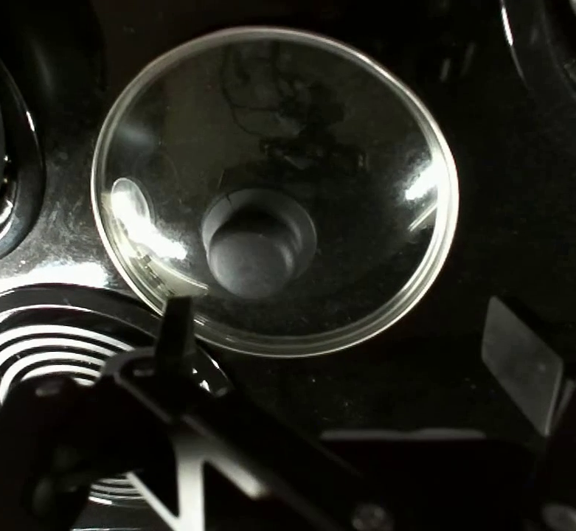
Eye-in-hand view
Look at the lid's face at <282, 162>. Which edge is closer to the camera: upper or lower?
The upper edge

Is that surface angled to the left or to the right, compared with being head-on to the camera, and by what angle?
5 degrees to the left

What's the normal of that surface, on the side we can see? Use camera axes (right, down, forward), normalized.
[-0.07, 0.57, -0.82]

